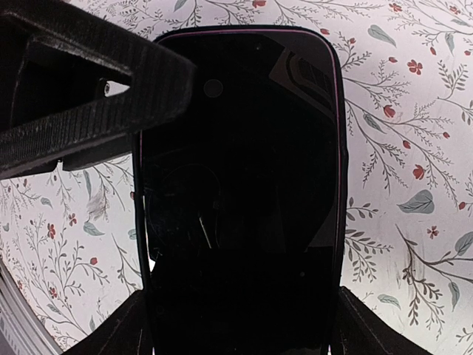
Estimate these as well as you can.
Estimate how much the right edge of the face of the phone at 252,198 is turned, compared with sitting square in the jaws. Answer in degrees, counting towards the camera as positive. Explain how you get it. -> Normal (right, down, forward): [-0.03, 0.04, -1.00]
Line between the fingertips: [1.00, -0.02, -0.01]
Result: 1
